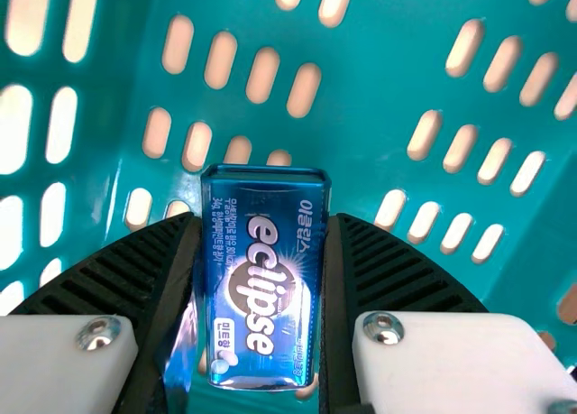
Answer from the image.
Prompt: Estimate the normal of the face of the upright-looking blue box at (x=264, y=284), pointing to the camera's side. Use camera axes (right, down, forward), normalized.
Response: [0.01, 0.27, -0.96]

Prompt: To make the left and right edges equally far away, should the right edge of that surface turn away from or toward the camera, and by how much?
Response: turn it away from the camera by 4 degrees

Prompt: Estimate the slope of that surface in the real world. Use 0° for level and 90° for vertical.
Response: 5 degrees

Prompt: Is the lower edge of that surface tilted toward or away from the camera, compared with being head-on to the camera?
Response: away from the camera

